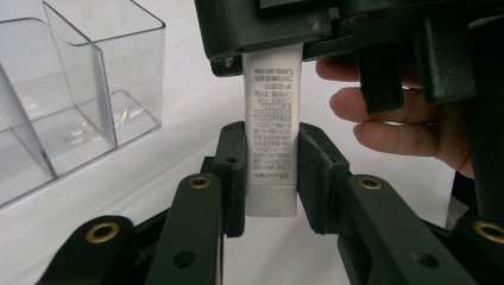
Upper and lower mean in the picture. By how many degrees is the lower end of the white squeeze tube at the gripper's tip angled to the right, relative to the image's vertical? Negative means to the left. 0
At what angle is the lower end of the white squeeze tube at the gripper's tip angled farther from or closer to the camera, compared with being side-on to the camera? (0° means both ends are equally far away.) Farther from the camera by 6 degrees.
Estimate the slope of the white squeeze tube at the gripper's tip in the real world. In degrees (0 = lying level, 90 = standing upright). 48 degrees.
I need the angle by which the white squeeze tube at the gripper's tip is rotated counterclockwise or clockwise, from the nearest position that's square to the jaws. Counterclockwise by 1 degree.
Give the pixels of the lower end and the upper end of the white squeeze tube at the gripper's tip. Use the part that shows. (271, 216) and (271, 45)
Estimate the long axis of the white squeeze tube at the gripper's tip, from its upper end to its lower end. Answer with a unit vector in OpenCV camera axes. x=0.01, y=0.99, z=0.14
